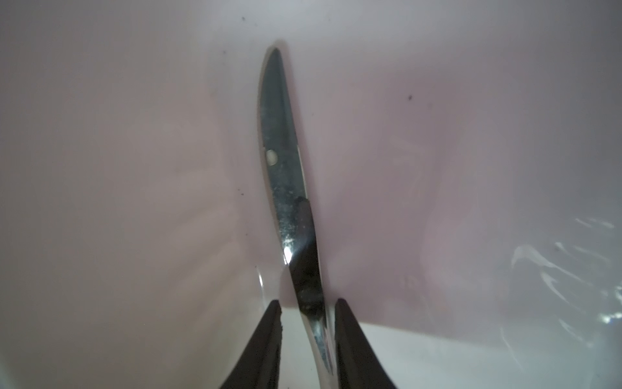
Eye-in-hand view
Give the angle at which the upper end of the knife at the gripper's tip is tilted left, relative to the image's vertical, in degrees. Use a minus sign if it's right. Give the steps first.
Ends: upper column 262, row 50; lower column 327, row 387
Result: 11
